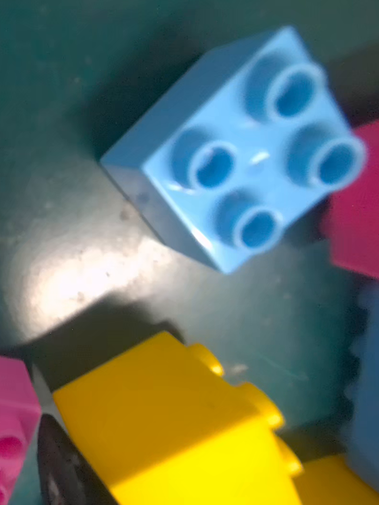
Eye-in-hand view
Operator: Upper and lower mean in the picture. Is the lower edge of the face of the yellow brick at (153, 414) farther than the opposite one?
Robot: No
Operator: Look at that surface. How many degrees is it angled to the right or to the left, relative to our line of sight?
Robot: To the left by 19°
